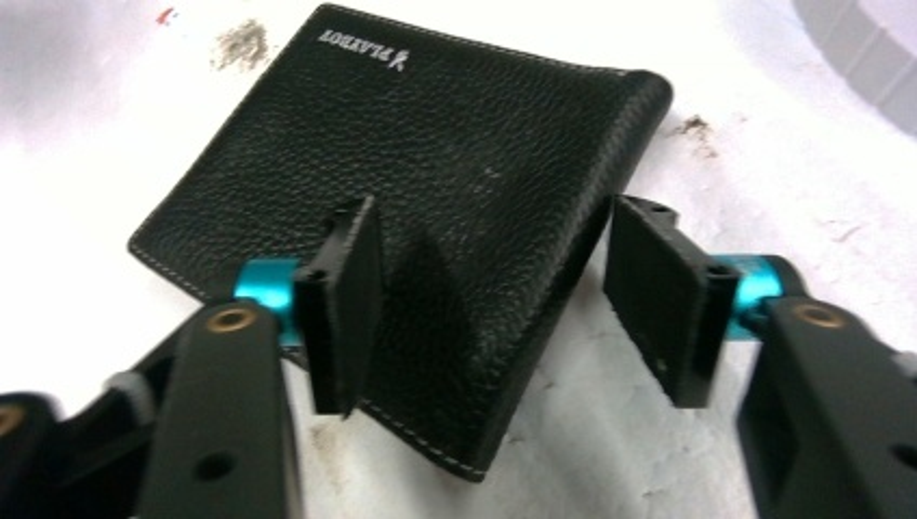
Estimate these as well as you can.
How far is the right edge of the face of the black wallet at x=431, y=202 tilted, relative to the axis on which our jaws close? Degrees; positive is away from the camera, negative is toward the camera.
-15

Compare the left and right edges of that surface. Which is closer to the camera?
right

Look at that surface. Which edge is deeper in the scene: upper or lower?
upper

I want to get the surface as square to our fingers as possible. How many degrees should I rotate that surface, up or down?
turn it down by 41°

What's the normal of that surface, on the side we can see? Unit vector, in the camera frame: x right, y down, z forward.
(-0.25, -0.39, -0.89)

